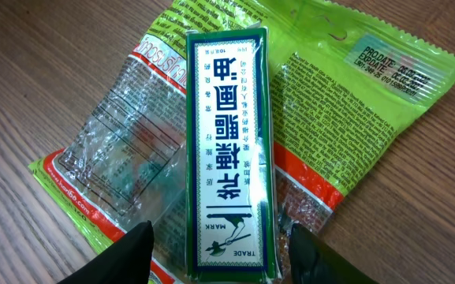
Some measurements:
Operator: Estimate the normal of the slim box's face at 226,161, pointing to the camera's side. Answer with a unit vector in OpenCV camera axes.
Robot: x=-0.09, y=-0.11, z=-0.99
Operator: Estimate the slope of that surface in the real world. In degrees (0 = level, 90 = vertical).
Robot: 4 degrees
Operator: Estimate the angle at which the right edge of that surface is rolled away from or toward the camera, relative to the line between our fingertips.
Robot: toward the camera by 7 degrees
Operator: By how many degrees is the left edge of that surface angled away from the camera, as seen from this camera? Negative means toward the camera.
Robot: 6
